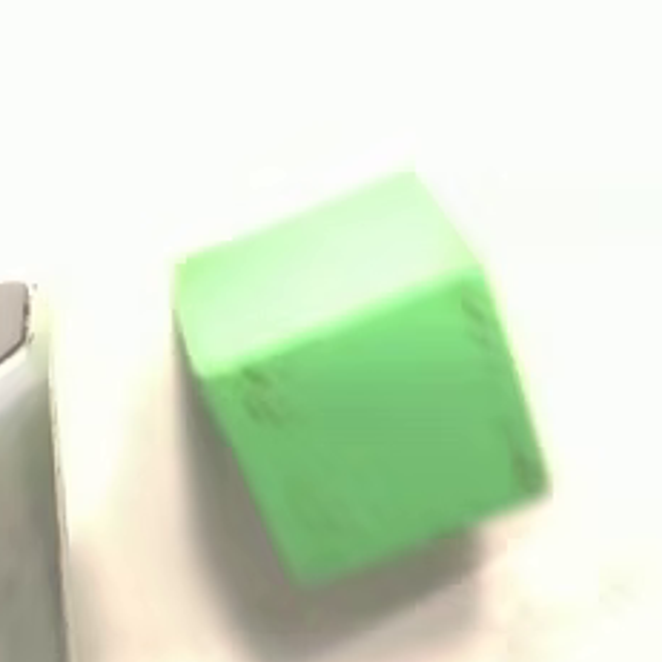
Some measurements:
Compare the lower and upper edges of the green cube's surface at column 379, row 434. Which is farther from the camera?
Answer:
the lower edge
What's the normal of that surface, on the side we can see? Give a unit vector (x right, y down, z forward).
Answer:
(0.20, 0.42, -0.89)
